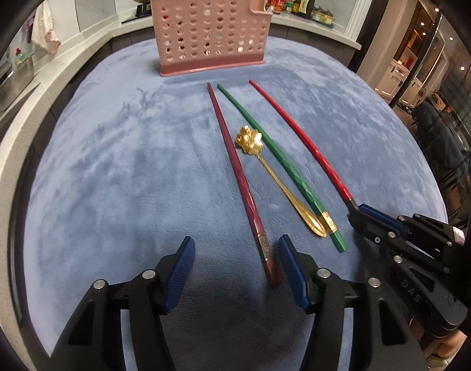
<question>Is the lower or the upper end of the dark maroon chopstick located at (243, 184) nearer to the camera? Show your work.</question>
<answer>Ends: upper (207, 83); lower (276, 286)
Axis, lower to upper (right, down, forward): (-0.27, -0.86, 0.43)
Result: the lower end</answer>
